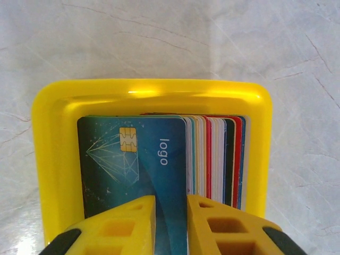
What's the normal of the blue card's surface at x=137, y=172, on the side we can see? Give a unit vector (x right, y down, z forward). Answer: (-0.24, 0.15, -0.96)
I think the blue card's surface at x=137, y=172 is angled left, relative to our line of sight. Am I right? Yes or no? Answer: yes
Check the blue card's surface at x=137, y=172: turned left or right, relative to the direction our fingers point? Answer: left
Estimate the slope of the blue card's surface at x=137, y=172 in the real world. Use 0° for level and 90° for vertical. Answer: 31 deg
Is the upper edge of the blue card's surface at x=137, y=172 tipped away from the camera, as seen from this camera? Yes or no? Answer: no
